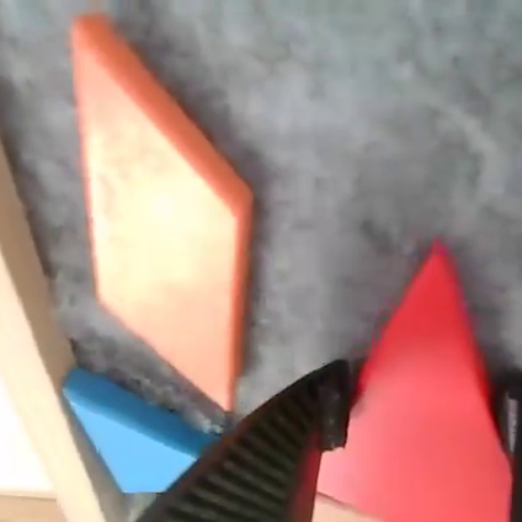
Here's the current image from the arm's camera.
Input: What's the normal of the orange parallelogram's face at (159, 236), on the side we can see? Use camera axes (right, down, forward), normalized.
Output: (-0.27, 0.49, -0.83)
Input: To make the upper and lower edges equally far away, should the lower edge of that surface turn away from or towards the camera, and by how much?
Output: Turn it 30° towards the camera
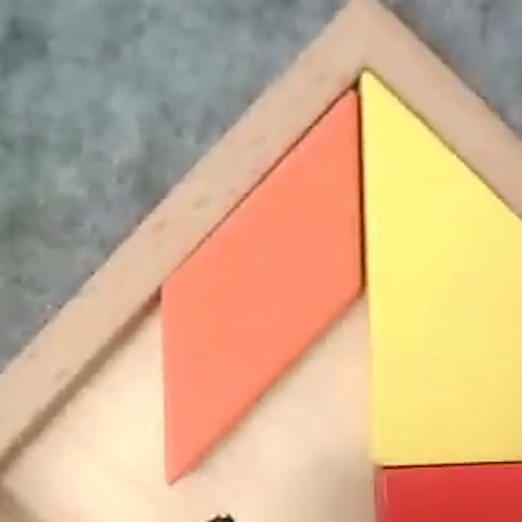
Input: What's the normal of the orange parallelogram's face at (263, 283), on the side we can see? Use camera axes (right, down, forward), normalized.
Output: (-0.04, -0.18, -0.98)
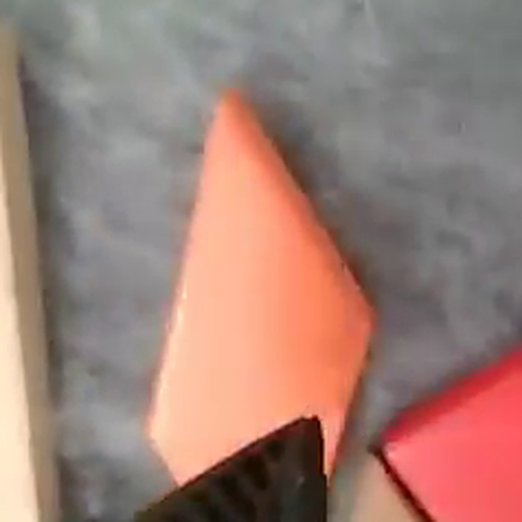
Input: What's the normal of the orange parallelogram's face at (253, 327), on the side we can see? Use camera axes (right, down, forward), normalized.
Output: (-0.19, 0.32, -0.93)
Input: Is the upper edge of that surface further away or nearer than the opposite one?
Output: Nearer
